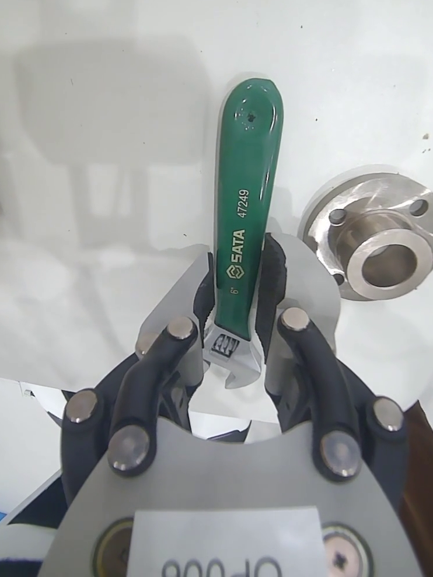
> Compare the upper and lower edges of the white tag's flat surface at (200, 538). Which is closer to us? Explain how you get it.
Normal (right, down, forward): x=-0.01, y=-0.77, z=-0.64
Result: Lower.
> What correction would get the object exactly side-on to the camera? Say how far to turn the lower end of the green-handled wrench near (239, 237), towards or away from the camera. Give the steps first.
Ends: lower (225, 387); upper (252, 78)
Axis, upper to lower (right, down, forward): x=-0.04, y=0.83, z=0.55
Result: Turn it 31 deg towards the camera.
